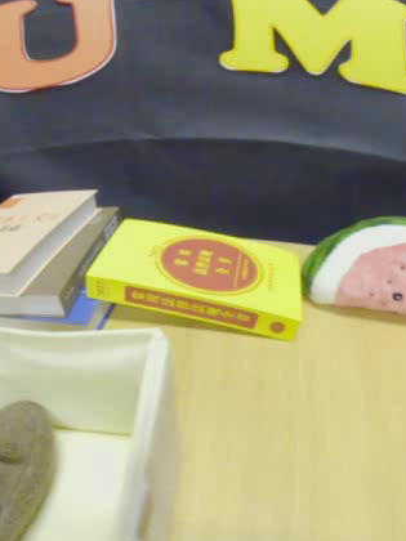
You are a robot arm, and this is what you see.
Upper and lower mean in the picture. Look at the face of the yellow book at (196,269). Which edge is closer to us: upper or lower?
The lower edge

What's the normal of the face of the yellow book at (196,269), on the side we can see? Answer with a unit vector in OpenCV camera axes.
(0.19, -0.80, -0.57)

